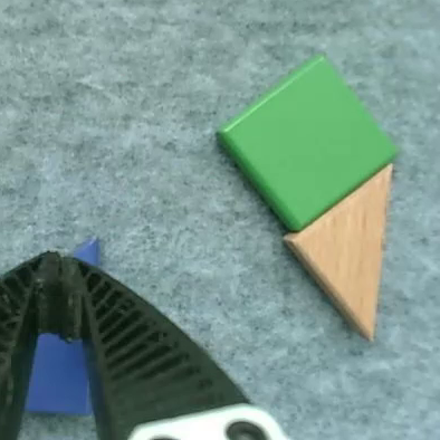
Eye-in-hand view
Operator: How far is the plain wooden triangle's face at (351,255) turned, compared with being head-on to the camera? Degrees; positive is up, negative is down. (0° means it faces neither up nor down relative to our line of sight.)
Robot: -8
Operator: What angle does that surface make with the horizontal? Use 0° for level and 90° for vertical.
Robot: 2 degrees
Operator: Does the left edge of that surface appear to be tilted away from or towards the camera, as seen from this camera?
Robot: towards
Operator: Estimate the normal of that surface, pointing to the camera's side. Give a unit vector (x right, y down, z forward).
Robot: x=0.25, y=0.07, z=-0.97
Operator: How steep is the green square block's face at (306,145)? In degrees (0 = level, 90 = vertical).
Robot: 1 degree
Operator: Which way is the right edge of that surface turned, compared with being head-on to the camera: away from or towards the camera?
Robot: away
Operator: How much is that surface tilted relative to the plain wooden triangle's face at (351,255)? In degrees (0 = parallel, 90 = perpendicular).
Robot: 1 degree
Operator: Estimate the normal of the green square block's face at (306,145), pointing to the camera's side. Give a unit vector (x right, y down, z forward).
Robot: x=0.24, y=0.06, z=-0.97
